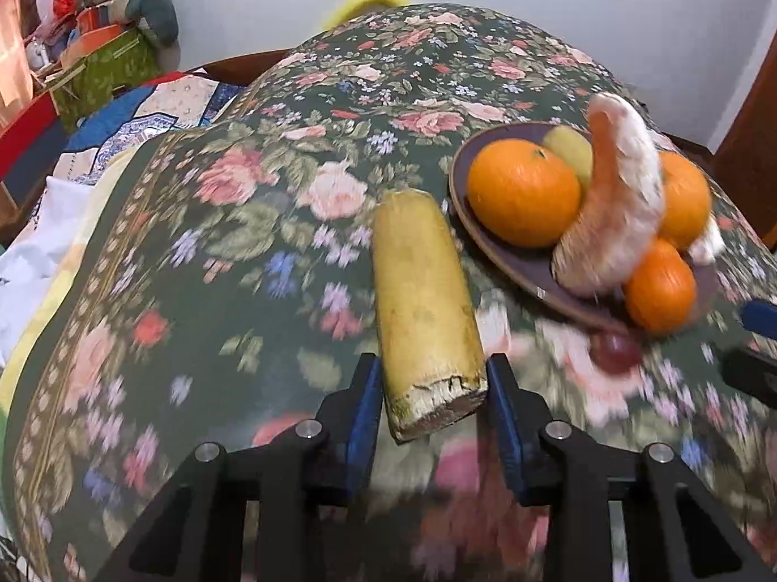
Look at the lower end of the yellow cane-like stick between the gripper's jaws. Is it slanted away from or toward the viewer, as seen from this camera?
Toward

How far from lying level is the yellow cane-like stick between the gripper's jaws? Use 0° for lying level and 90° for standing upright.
2 degrees

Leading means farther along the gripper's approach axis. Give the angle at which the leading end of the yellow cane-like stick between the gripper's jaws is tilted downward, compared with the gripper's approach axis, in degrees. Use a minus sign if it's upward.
-35

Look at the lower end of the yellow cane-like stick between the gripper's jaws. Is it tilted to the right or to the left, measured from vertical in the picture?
Right

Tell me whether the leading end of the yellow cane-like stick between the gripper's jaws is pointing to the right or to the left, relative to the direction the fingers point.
Left

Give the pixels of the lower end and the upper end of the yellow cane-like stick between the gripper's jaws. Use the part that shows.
(x=447, y=437) and (x=401, y=189)

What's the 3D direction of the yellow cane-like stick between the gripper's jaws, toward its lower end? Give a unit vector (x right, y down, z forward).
[0.09, 0.78, -0.61]

